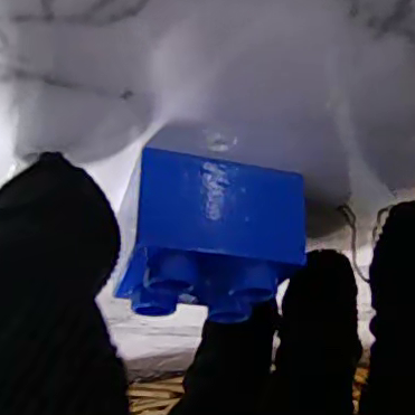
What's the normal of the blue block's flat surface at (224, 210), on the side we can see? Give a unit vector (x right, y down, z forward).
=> [0.27, -0.39, -0.88]
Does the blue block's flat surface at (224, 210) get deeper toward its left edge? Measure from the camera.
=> no
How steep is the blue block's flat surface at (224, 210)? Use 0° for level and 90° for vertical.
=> 88°
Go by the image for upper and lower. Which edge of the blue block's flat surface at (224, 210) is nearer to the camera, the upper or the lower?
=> lower
